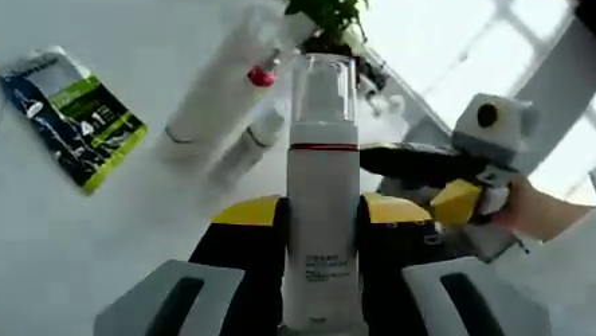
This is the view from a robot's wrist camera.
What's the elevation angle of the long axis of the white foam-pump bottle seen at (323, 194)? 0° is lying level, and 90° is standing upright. 36°
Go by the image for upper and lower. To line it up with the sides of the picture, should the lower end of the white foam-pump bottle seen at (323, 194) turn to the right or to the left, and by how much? 0°
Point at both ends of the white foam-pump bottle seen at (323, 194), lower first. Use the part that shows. (321, 330) and (323, 54)
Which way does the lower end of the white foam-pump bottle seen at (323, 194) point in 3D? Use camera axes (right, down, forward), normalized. [-0.02, 1.00, -0.04]
